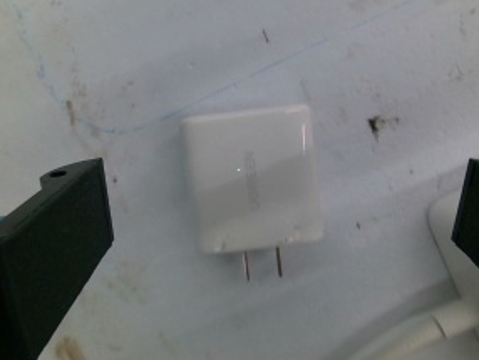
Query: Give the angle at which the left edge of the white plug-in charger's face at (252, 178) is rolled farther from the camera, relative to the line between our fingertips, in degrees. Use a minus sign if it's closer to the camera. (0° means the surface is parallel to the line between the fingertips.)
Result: 0
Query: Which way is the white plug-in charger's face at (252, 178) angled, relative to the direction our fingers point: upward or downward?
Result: Up
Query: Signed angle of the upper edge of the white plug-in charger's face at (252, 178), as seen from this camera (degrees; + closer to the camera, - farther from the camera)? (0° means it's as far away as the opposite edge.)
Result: 4
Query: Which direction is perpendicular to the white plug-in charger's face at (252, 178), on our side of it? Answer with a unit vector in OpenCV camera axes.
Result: (-0.02, 0.08, -1.00)
